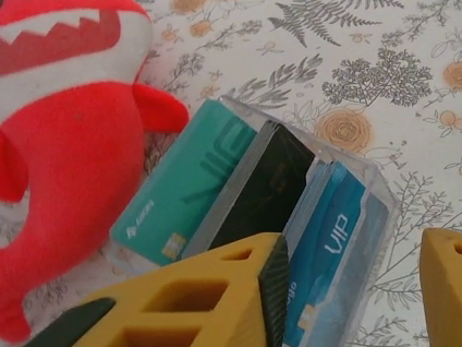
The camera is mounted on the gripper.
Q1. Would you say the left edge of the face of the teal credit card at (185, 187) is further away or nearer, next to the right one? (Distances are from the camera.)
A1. Nearer

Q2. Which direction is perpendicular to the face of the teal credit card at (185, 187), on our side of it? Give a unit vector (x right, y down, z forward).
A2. x=0.38, y=-0.09, z=-0.92

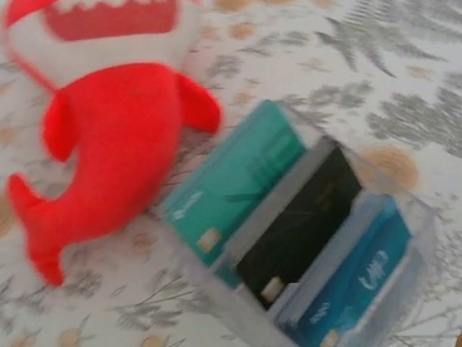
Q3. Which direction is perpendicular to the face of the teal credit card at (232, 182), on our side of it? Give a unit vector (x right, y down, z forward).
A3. x=0.51, y=-0.05, z=-0.86

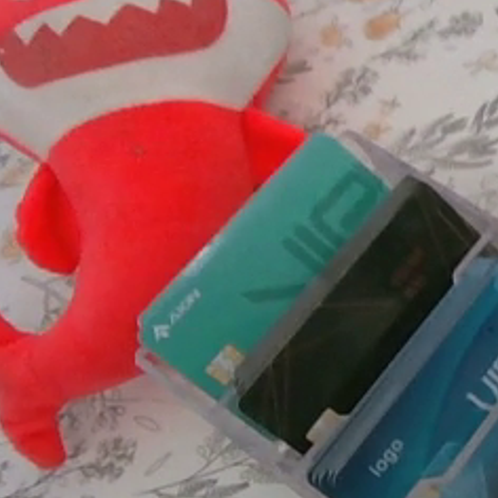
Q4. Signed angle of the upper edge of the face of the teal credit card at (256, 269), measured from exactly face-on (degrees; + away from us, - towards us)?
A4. 6

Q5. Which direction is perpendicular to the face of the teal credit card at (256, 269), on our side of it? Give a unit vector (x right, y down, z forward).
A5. x=0.03, y=-0.13, z=-0.99

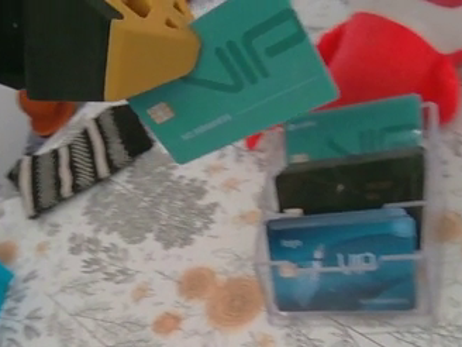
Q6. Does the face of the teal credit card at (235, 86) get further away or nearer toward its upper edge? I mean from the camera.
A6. Nearer

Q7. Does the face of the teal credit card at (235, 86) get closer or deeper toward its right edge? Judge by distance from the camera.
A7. Closer

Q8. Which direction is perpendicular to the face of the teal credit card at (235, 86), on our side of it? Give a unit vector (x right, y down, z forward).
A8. x=-0.15, y=0.61, z=-0.78

